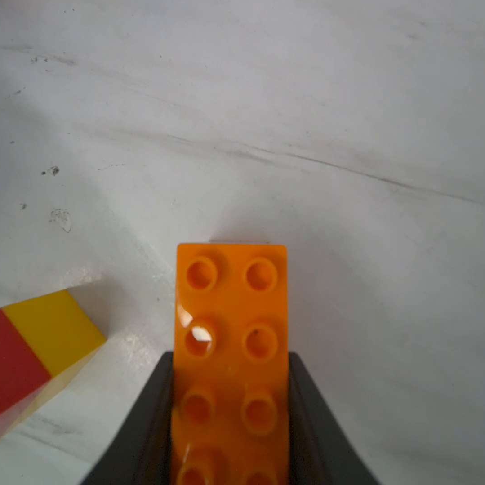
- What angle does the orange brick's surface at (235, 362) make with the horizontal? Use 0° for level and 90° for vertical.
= 6°
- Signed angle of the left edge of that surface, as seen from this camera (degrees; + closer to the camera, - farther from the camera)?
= 2
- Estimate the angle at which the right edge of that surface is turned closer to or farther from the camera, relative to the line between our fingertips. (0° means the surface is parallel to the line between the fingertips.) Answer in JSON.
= {"direction": "farther", "degrees": 1}
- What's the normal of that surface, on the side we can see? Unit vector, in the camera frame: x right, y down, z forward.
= [0.05, -0.05, -1.00]
